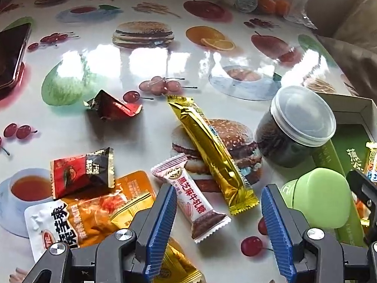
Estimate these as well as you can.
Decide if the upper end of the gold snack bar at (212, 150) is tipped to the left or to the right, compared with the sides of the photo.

to the left

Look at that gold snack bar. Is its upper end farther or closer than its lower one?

farther

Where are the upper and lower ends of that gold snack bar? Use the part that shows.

(175, 91) and (249, 209)

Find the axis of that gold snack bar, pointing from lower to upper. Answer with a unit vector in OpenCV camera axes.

[-0.46, -0.79, 0.41]

